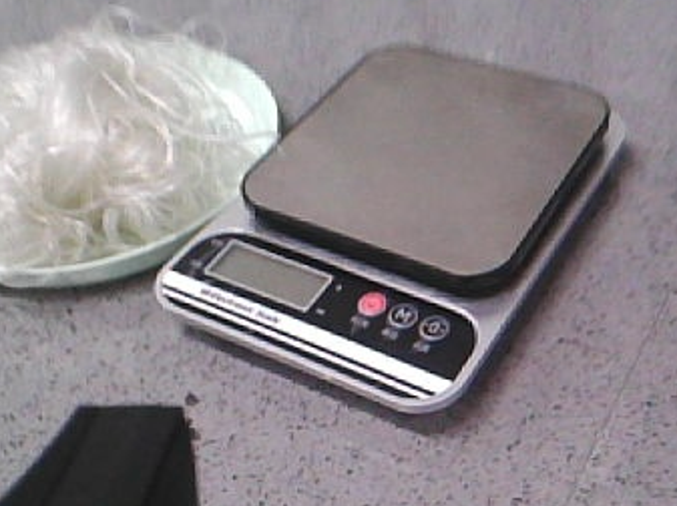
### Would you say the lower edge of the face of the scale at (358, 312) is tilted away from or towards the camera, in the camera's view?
Towards

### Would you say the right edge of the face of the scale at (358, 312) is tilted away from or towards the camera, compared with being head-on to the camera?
Towards

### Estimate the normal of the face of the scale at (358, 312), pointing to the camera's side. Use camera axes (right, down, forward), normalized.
(-0.17, -0.65, -0.74)

